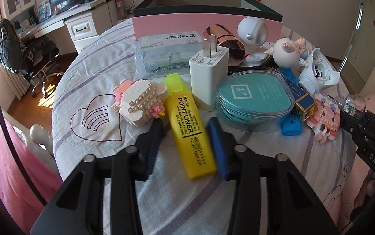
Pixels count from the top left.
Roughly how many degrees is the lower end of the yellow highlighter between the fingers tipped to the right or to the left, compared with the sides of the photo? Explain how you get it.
Ends: lower (x=203, y=175); upper (x=171, y=73)
Result: 17° right
